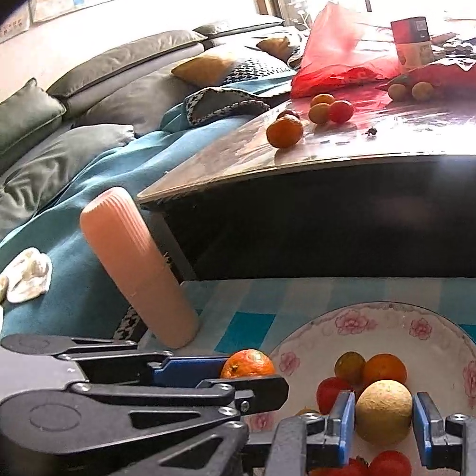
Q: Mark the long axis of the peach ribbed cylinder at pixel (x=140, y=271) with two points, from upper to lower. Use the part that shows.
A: (x=95, y=198) and (x=191, y=340)
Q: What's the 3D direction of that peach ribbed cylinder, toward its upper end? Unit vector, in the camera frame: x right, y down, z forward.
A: (-0.40, -0.80, -0.45)
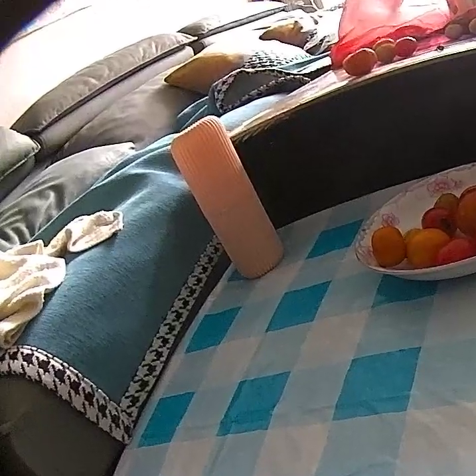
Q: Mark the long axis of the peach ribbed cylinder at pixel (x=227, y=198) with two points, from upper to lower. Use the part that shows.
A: (x=192, y=124) and (x=266, y=272)
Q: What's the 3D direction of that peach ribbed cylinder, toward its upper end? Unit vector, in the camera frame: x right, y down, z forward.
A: (-0.49, -0.82, -0.31)
